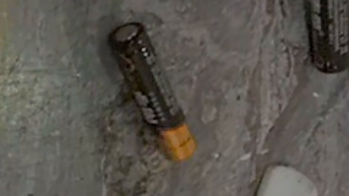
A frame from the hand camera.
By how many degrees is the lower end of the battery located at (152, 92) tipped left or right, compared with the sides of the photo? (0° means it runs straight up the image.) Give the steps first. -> Ends: lower (184, 160); upper (121, 25)
Result: right by 25 deg
